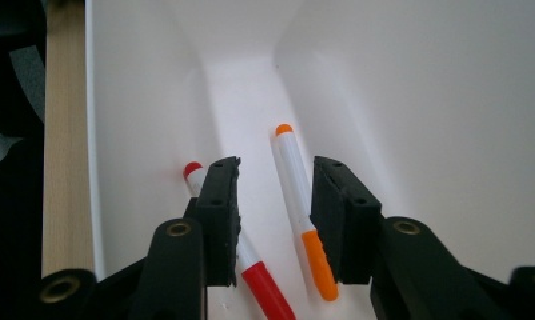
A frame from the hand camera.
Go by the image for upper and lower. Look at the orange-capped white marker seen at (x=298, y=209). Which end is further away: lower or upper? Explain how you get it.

Ends: upper (x=279, y=124); lower (x=320, y=303)
Axis, lower to upper (right, down, forward): (-0.19, -0.92, 0.35)
Result: The upper end.

